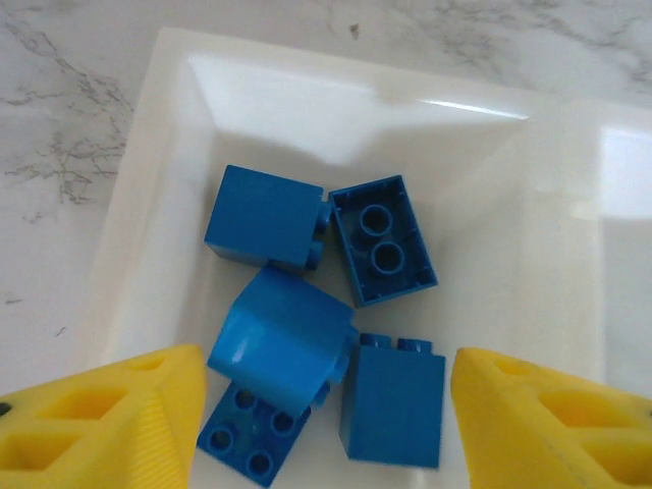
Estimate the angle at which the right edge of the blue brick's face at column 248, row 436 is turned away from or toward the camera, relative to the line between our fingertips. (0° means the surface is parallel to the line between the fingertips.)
6 degrees away
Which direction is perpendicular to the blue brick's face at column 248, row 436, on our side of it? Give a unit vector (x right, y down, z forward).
(0.10, -0.29, -0.95)
